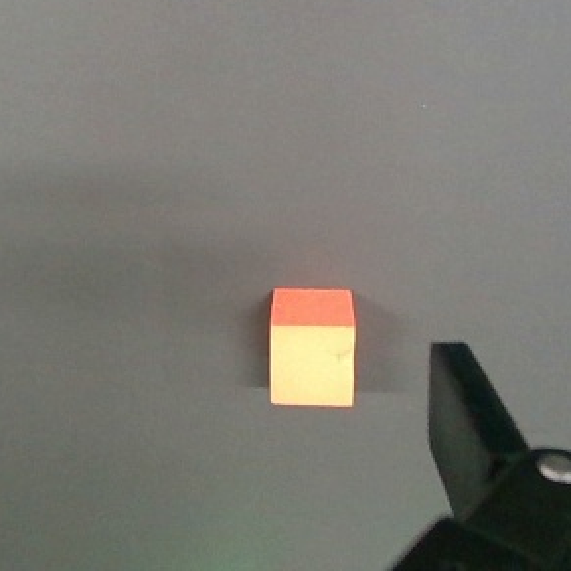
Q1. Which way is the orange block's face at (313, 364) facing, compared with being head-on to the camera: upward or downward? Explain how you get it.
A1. Normal (right, down, forward): x=0.02, y=0.37, z=-0.93
Result: Down

